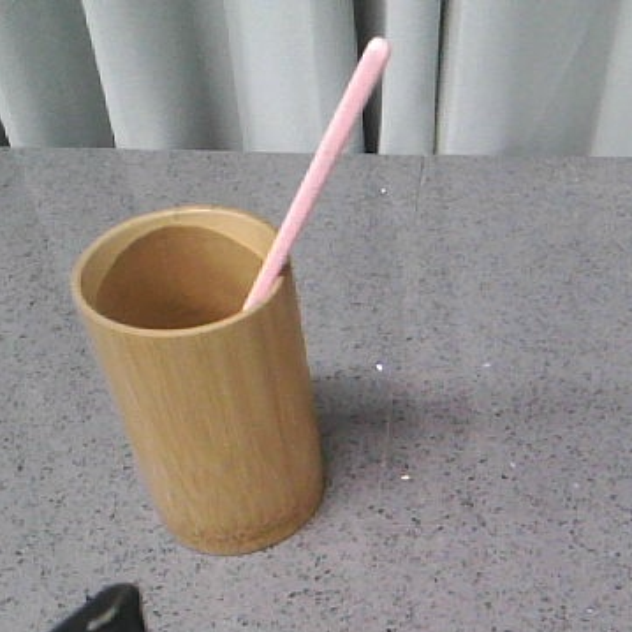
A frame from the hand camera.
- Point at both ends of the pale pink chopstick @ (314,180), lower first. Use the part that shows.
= (249,313) and (384,39)
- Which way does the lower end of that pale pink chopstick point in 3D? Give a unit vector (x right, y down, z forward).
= [-0.39, 0.68, 0.62]
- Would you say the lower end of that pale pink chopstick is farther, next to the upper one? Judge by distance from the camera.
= yes
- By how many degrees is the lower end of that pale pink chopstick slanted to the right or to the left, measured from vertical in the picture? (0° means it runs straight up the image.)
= 26° to the left
